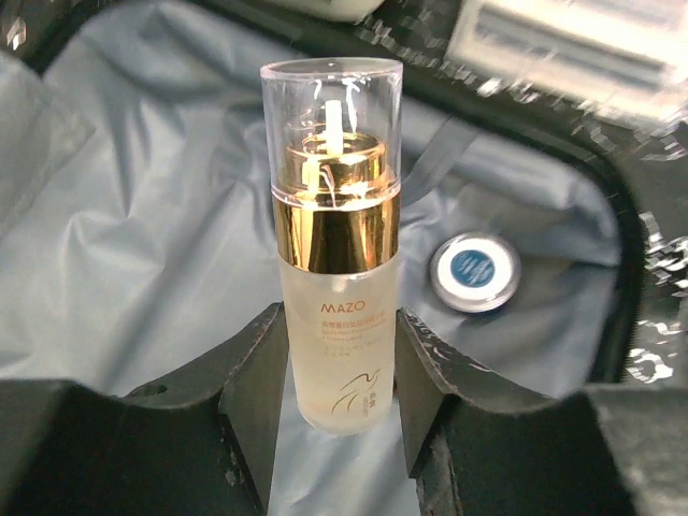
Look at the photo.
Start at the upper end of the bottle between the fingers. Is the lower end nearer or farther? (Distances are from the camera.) farther
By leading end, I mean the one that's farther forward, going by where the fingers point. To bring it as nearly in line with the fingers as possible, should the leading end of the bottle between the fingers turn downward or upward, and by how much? turn it 68 deg down
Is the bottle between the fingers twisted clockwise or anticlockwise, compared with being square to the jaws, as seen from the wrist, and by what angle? 2 deg anticlockwise
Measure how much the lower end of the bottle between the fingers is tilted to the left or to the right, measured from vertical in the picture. 2 deg right
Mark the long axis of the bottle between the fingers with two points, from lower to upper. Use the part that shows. 343,434 and 331,58
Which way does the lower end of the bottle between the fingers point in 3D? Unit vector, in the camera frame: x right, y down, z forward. x=0.02, y=0.89, z=0.45
